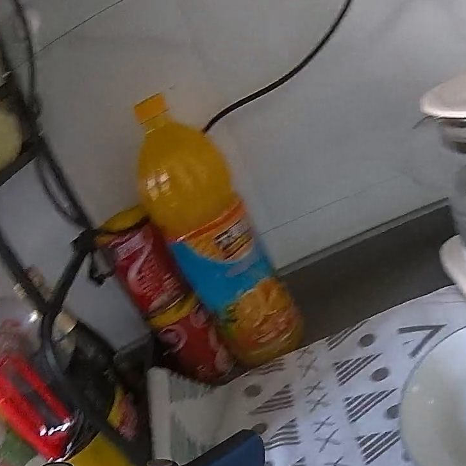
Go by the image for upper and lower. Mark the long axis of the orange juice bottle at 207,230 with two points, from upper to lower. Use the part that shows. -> 147,98 and 276,359
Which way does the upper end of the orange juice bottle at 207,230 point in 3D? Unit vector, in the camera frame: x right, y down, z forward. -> (-0.43, -0.86, -0.27)
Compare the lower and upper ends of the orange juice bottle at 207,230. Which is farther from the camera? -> the lower end
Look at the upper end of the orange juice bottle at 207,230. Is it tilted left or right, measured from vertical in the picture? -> left
